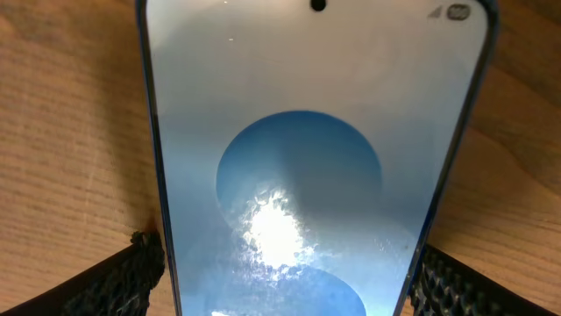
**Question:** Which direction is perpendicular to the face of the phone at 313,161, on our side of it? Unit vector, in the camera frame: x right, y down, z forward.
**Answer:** x=-0.02, y=0.38, z=-0.92

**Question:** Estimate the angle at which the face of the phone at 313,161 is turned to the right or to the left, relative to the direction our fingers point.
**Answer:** 0 degrees

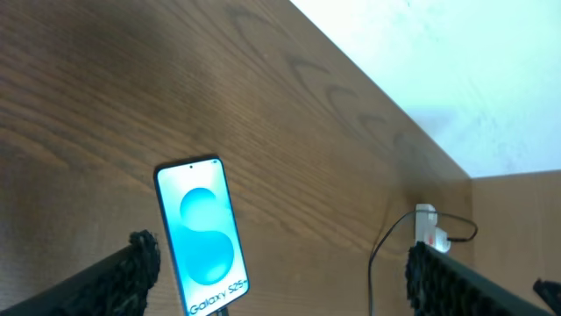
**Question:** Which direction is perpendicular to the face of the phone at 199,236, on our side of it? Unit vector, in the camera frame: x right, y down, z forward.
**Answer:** x=0.64, y=-0.14, z=-0.76

